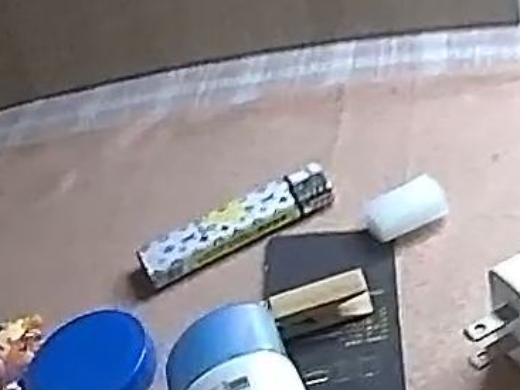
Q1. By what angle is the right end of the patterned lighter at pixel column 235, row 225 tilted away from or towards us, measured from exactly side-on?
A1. 6 degrees away

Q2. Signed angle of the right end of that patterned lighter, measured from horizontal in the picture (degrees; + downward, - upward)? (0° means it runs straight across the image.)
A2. -27

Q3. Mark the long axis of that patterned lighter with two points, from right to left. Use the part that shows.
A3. column 329, row 179 and column 142, row 274

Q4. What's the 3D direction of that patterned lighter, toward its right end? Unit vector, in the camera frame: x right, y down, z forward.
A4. [0.89, -0.44, 0.15]

